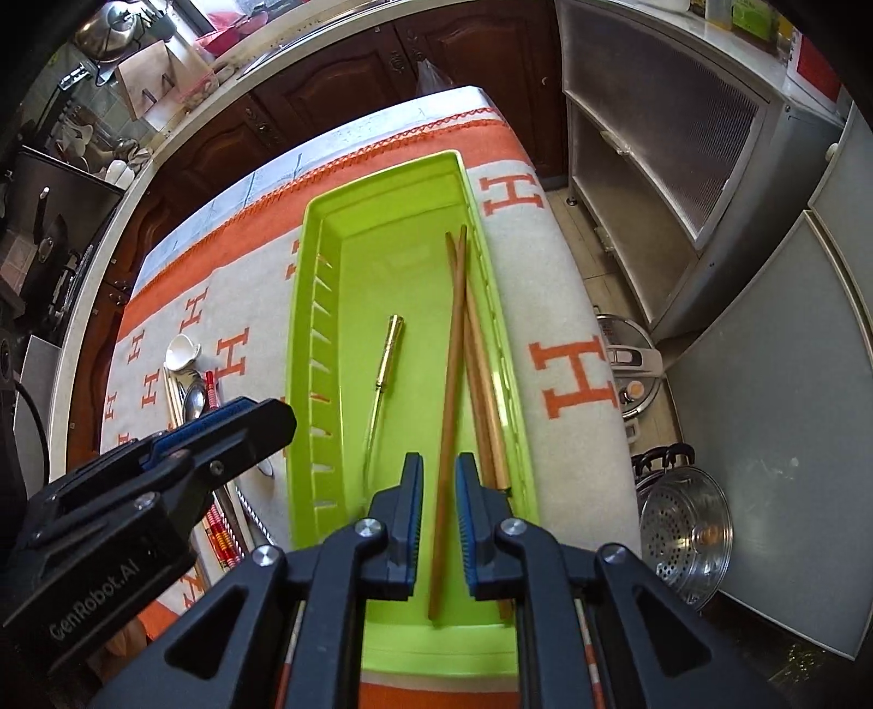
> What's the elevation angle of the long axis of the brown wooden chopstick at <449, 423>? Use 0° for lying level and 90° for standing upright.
2°
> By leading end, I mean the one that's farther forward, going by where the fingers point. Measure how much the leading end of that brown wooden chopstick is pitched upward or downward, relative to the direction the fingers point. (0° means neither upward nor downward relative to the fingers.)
61° up
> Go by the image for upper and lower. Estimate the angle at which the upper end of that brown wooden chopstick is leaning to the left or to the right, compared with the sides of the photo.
4° right
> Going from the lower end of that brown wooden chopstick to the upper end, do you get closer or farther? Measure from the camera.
farther
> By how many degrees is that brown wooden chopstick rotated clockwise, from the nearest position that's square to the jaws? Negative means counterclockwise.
5
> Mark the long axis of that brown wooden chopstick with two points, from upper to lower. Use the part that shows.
<463, 224> and <432, 620>
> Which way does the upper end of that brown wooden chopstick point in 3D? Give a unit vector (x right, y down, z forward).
[0.08, -0.95, 0.31]
